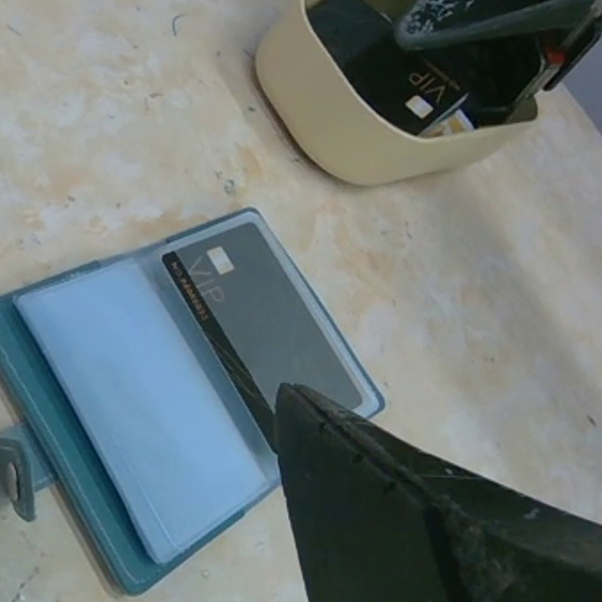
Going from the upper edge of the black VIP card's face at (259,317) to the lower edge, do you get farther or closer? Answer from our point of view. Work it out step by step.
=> Normal (right, down, forward): (0.61, -0.41, -0.67)
Result: closer
